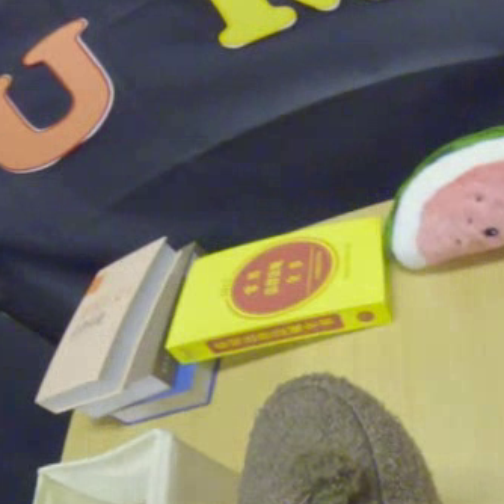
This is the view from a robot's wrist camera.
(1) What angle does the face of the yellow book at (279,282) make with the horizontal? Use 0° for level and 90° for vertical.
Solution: 9 degrees
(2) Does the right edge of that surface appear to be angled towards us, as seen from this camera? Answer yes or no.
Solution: yes
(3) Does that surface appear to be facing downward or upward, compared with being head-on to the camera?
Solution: up
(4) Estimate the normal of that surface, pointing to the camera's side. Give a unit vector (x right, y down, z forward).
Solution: [-0.41, -0.73, -0.55]
